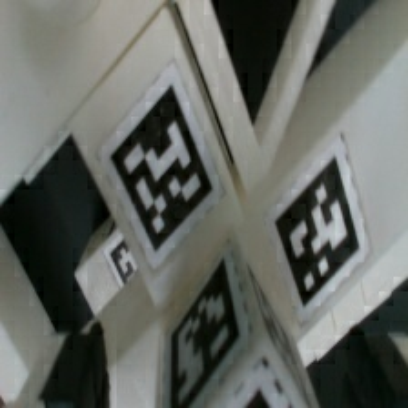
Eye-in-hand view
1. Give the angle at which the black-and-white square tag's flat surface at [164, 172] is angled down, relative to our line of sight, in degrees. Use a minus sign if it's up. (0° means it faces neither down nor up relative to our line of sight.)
18
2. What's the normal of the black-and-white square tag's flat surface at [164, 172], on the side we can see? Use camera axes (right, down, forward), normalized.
x=0.09, y=0.37, z=-0.92
